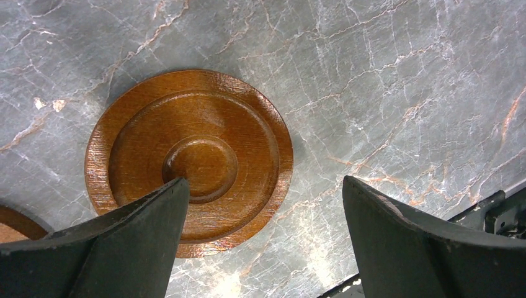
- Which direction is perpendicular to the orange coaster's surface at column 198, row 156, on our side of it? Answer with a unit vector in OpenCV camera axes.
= (0.27, 0.30, -0.92)
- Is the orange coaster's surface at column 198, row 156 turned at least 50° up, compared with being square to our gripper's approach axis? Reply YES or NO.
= NO
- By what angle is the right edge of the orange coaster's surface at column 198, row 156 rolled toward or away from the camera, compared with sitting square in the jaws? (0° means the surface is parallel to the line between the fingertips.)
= Away by 16°.
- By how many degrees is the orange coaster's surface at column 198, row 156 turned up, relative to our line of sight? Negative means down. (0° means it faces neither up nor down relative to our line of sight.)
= -19
